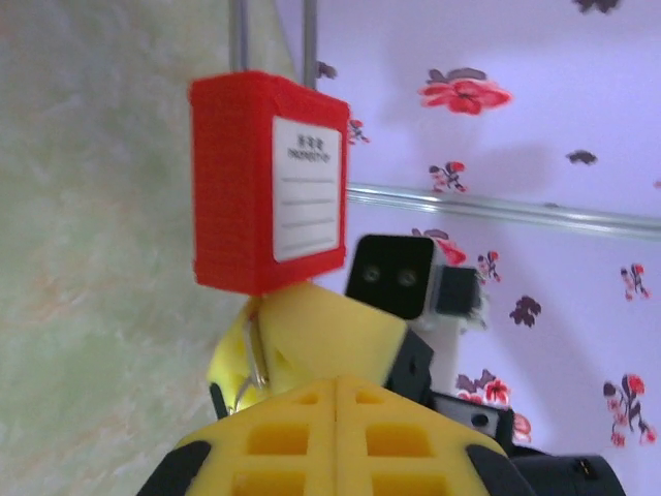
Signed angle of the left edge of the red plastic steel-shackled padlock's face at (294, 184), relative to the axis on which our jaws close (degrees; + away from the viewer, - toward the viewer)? -58
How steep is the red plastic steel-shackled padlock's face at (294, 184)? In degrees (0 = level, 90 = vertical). 20°
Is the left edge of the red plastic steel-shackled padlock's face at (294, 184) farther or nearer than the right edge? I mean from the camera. Nearer
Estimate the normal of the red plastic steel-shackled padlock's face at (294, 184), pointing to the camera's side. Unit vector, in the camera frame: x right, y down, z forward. x=0.83, y=0.13, z=-0.54
